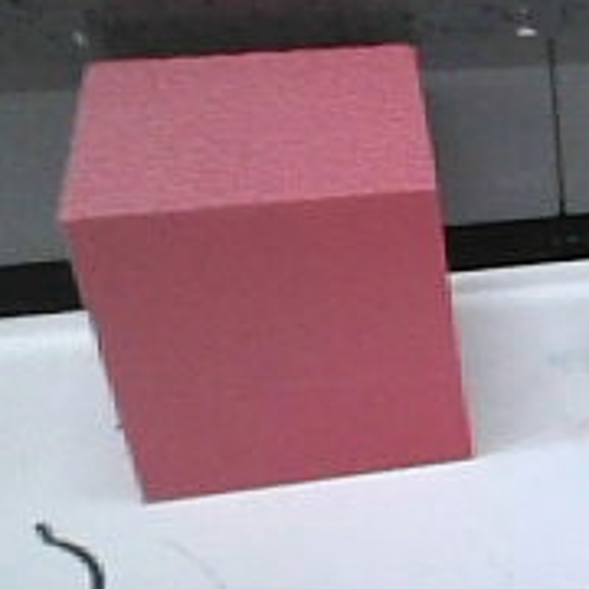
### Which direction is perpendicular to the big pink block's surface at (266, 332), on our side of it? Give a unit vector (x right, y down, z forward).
x=0.00, y=0.54, z=-0.84

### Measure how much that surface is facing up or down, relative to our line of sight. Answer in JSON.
{"direction": "down", "degrees": 34}

